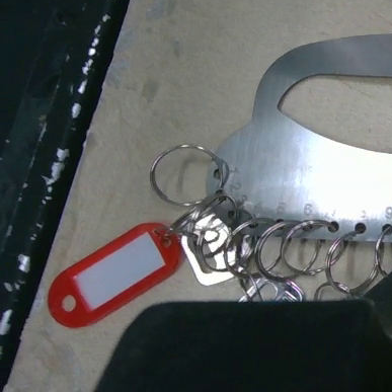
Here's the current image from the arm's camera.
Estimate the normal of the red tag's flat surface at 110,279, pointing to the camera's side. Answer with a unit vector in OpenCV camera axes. (-0.39, -0.07, -0.92)
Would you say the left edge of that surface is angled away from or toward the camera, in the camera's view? Away from the camera.
